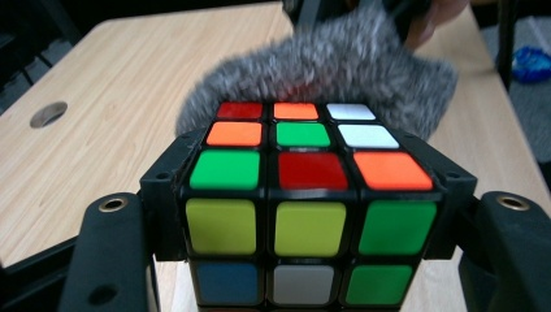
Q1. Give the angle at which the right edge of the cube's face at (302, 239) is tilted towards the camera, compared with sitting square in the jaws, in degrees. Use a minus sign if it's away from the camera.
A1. 0

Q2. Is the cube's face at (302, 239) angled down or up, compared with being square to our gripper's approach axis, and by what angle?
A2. 8° down

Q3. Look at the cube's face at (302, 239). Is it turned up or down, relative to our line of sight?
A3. down

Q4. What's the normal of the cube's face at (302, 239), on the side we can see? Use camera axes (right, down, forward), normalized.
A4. [0.00, 0.42, -0.91]

